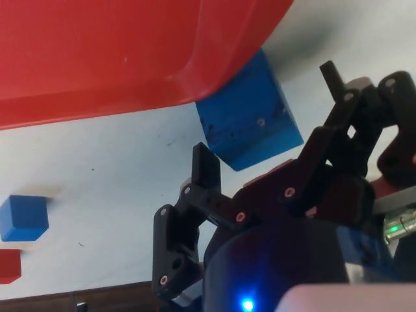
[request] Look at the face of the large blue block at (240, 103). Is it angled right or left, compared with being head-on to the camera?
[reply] left
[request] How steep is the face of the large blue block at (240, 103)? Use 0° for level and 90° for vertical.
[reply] 86 degrees
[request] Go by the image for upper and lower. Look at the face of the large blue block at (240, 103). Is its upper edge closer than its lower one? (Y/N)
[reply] N
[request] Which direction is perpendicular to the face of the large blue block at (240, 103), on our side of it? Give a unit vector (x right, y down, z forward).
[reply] (-0.40, -0.24, -0.88)
